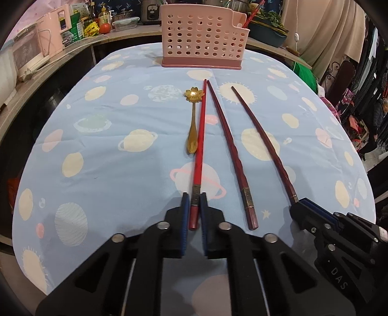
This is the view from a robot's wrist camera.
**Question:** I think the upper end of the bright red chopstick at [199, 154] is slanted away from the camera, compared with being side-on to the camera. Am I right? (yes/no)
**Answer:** yes

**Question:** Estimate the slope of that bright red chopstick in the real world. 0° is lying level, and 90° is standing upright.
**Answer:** 0 deg

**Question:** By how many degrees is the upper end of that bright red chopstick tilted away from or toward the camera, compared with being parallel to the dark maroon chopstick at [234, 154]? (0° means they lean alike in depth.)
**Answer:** away by 1 deg

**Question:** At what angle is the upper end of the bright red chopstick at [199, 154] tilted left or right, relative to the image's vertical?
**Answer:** right by 5 deg

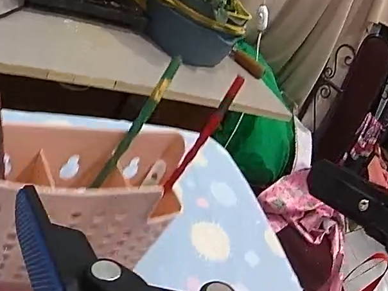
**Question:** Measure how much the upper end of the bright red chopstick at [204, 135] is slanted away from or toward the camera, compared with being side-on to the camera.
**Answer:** away by 5 deg

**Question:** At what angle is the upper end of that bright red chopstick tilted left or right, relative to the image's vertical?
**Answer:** right by 35 deg

